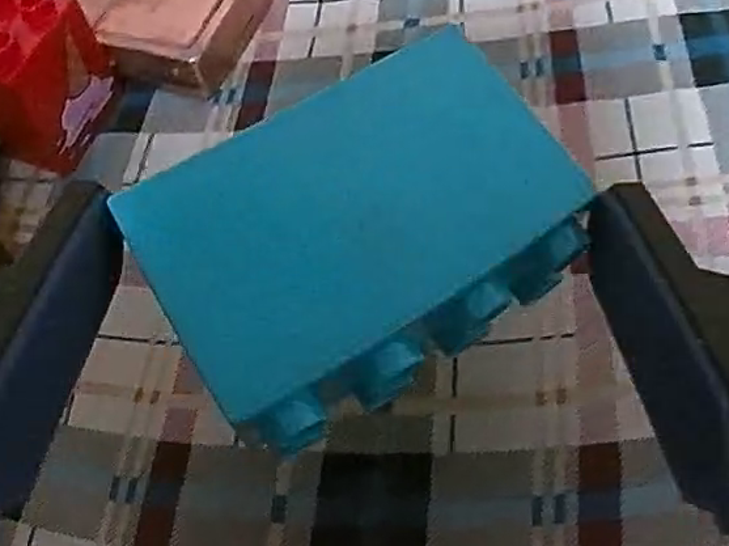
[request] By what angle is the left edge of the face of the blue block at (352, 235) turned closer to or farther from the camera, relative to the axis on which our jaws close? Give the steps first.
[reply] Normal (right, down, forward): (0.02, -0.35, -0.94)
Line between the fingertips: (1.00, 0.00, 0.02)
Result: 0 deg
